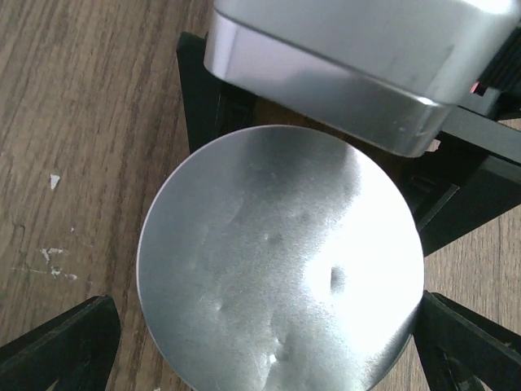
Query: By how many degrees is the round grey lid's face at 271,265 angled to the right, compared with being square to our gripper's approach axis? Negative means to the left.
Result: 2
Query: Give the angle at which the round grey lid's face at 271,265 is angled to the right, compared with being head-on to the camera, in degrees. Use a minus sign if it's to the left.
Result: 3
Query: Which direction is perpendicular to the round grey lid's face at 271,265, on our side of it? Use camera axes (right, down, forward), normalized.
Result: [0.01, -0.29, -0.96]
